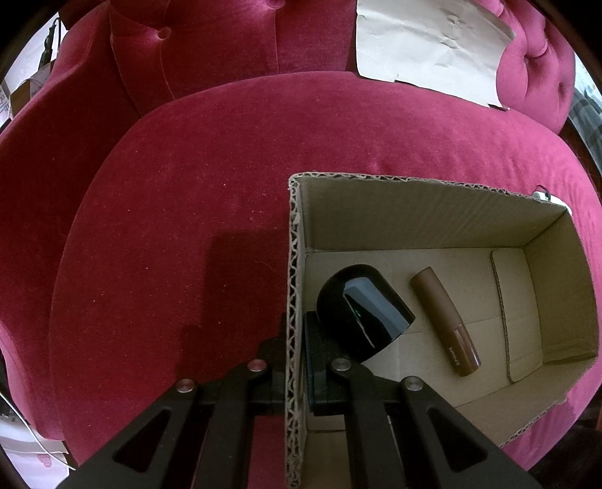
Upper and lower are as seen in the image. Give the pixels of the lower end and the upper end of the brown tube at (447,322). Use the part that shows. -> (470,374) and (420,272)
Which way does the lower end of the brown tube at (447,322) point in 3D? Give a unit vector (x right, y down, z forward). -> [0.42, 0.80, -0.42]
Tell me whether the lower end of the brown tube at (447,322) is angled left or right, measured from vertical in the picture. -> right
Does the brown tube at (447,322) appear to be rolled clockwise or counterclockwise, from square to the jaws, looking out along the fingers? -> counterclockwise
